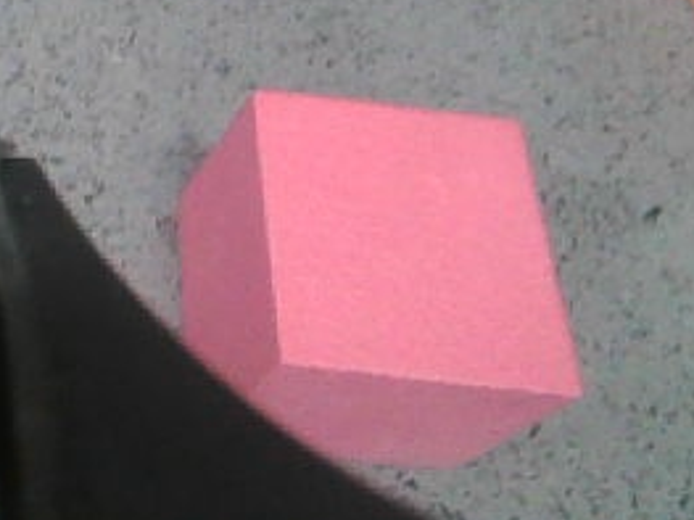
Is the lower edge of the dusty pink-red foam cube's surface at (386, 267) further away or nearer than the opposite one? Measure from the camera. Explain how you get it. Normal (right, down, forward): x=0.37, y=-0.38, z=-0.85
Result: Nearer.
